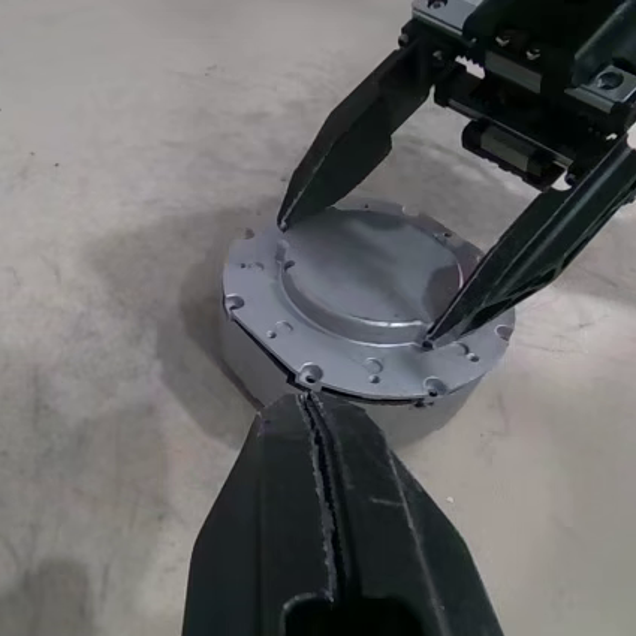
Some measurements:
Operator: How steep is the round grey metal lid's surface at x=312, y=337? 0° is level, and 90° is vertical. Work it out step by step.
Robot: Normal (right, down, forward): (0.12, -0.59, -0.80)
Up: (0.19, -0.67, -0.72)
Result: 7°.
